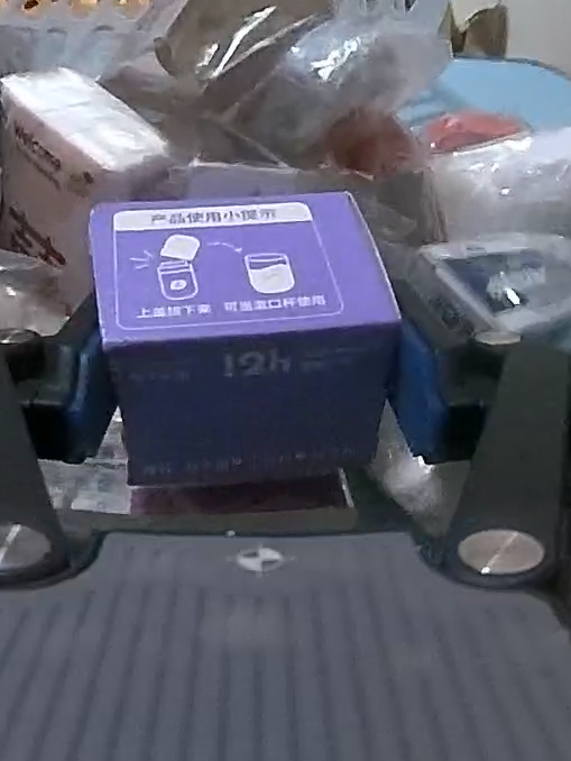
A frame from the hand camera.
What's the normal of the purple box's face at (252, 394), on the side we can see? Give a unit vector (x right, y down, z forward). (0.12, 0.72, -0.69)
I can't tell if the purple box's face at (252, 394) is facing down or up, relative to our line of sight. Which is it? Down.
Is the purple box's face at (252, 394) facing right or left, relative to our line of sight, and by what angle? Right by 7°.
